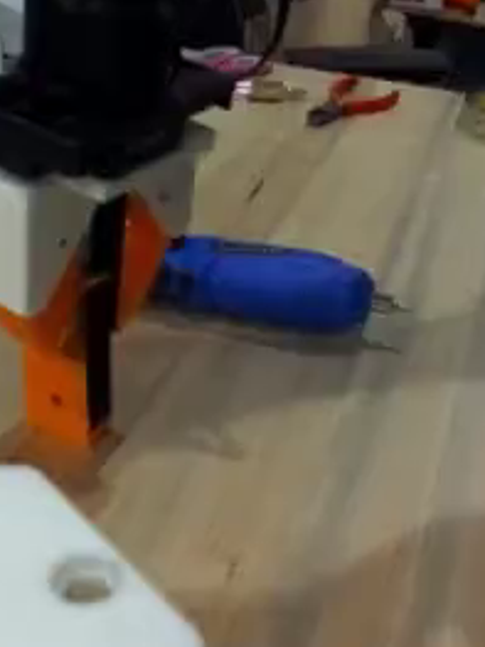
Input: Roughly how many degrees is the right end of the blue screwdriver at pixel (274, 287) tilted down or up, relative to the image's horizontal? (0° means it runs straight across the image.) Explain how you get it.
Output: Ends: right (395, 307); left (157, 266)
Result: down by 10 degrees
